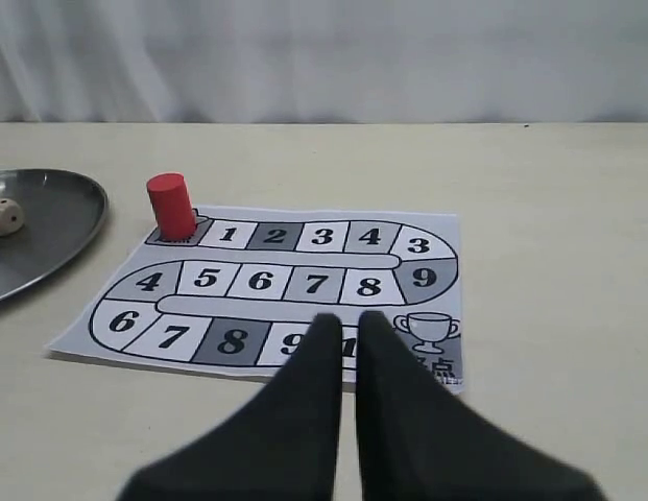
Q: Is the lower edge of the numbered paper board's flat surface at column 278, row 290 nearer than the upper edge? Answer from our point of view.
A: yes
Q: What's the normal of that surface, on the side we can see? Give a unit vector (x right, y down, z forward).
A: x=-0.07, y=-0.80, z=-0.59
